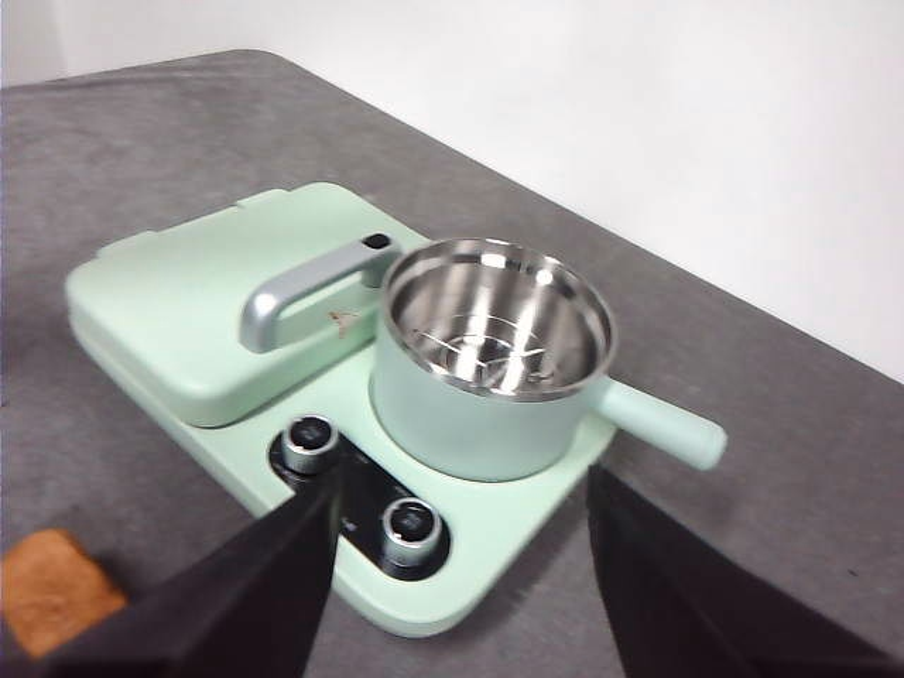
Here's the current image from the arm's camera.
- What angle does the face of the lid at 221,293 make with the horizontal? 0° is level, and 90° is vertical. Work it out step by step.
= Normal (right, down, forward): x=0.17, y=-0.73, z=-0.67
Up: x=0.18, y=-0.73, z=-0.66
Result: 0°
